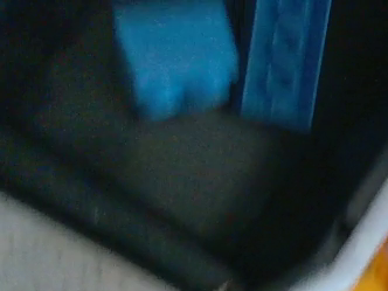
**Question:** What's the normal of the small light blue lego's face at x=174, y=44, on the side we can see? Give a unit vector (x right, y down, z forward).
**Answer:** x=0.16, y=-0.05, z=-0.99

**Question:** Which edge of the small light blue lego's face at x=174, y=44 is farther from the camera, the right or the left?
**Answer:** The right edge.

